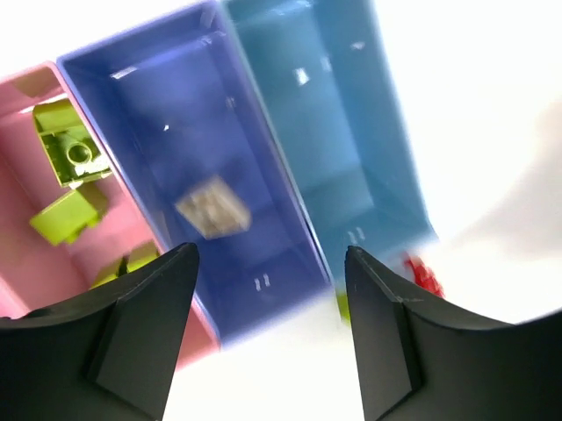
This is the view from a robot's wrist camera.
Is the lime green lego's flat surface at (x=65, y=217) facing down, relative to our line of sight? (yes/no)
yes
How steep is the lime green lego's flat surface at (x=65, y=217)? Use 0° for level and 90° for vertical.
1°
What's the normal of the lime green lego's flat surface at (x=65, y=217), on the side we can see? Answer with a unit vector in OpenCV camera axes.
[0.27, 0.25, -0.93]
